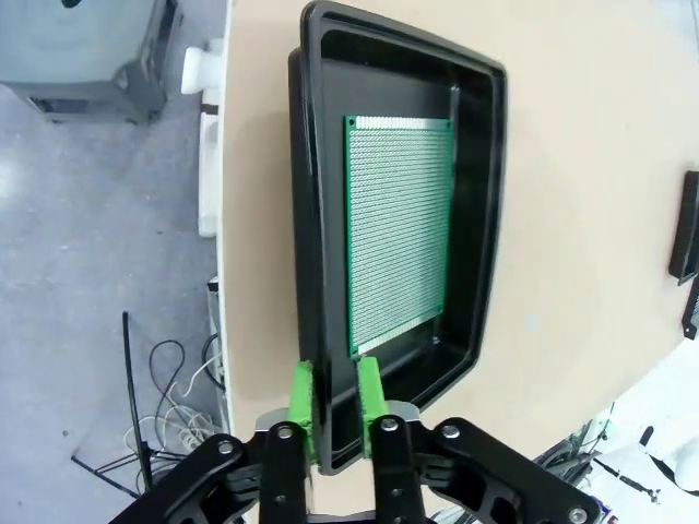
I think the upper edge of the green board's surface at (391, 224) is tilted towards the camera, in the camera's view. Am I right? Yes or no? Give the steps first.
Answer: Normal (right, down, forward): [0.66, 0.24, -0.71]
Result: yes
